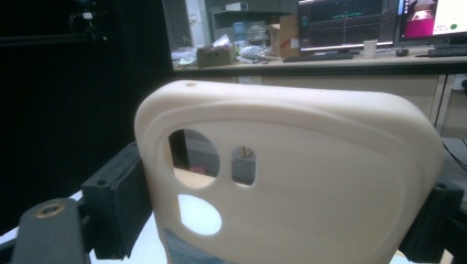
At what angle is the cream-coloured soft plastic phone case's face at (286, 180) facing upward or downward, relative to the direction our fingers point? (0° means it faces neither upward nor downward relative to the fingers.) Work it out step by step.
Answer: Normal (right, down, forward): (-0.25, 0.34, -0.91)
Fingers: (0.00, -0.31, 0.95)
Result: Downward by 3°
